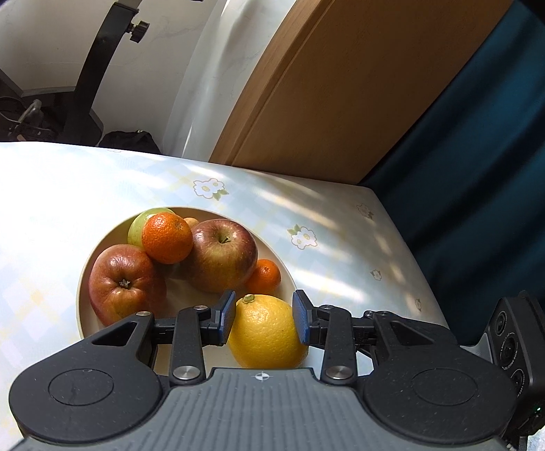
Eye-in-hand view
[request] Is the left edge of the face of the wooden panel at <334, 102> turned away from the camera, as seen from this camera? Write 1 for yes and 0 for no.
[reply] 0
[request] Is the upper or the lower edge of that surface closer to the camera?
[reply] the upper edge
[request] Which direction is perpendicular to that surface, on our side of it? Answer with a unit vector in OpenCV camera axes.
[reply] x=0.31, y=0.81, z=-0.49
